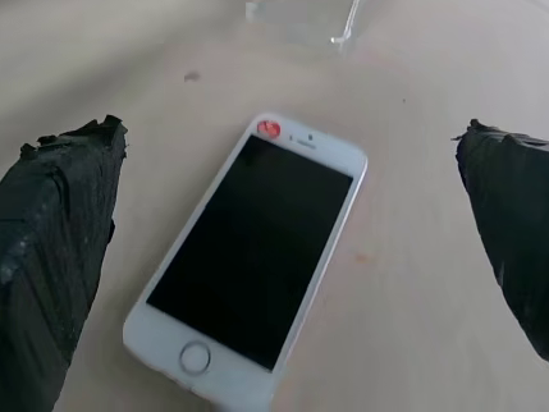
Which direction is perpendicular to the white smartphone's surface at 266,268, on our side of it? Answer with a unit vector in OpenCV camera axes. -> x=0.13, y=-0.49, z=-0.86
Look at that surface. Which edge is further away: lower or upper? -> Upper
